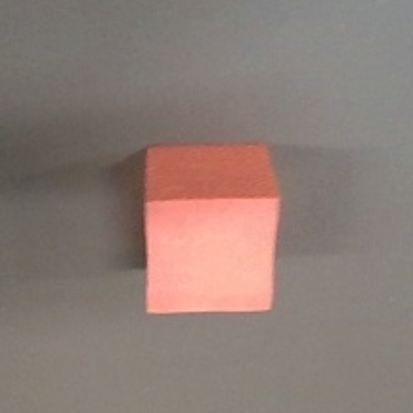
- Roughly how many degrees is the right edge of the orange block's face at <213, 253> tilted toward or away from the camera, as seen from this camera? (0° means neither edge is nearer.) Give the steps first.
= Normal (right, down, forward): (0.04, 0.45, -0.89)
Result: away by 3°
